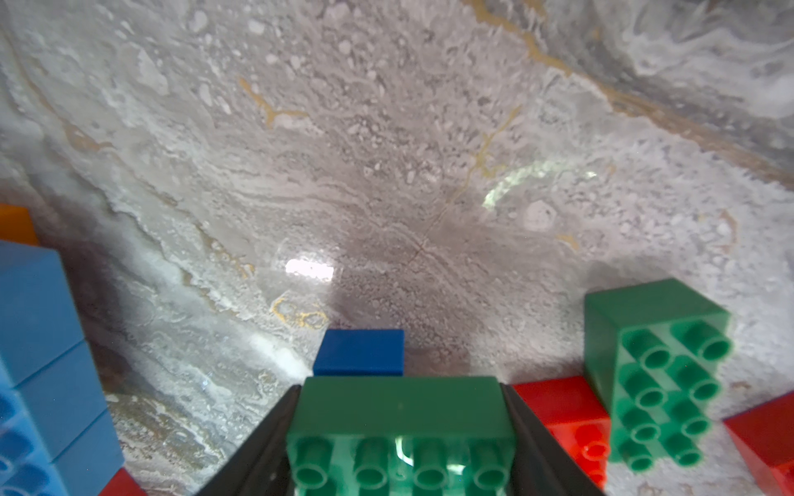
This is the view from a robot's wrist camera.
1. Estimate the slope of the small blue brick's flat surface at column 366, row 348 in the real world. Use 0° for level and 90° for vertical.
85°.
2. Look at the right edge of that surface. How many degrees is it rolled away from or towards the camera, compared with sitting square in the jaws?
Towards the camera by 1°.
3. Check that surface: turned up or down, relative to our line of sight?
Up.
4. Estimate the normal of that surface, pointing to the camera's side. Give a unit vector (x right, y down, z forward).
x=-0.01, y=-0.87, z=-0.49
